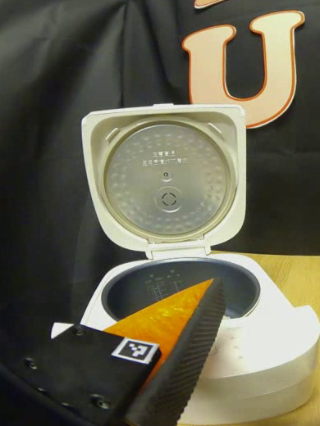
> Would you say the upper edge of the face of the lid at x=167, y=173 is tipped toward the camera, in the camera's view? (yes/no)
yes
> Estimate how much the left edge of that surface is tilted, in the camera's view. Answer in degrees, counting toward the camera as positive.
-1
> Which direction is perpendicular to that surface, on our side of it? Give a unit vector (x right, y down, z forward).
x=-0.04, y=0.43, z=-0.90
